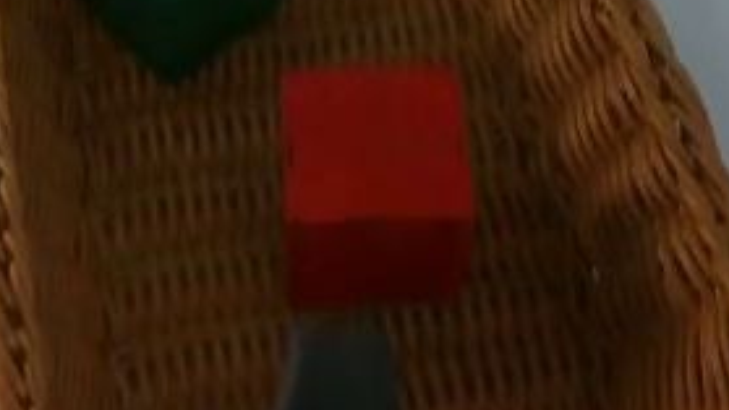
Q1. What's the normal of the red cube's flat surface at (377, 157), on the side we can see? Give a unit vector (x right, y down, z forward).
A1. (0.08, -0.48, -0.87)

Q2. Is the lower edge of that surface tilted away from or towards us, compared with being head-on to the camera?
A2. Towards

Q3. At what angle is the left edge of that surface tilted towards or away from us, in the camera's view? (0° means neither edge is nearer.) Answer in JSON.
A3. {"direction": "towards", "degrees": 5}

